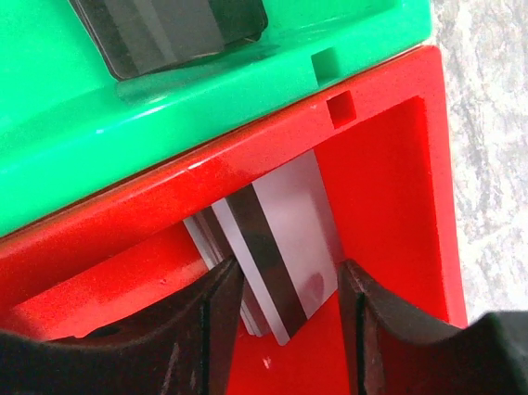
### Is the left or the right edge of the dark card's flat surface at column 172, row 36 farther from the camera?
The right edge.

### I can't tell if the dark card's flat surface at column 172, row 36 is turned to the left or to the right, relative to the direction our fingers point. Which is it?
To the right.

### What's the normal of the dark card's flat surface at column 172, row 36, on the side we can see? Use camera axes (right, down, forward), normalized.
[0.41, 0.19, -0.89]

